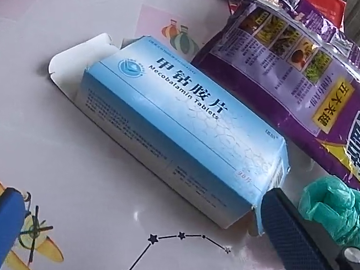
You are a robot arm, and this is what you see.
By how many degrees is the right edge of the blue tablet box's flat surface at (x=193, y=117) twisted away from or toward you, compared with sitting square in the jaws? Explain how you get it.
Normal (right, down, forward): (0.37, -0.56, -0.74)
Line between the fingertips: (0.99, 0.00, 0.15)
Result: away from me by 15 degrees

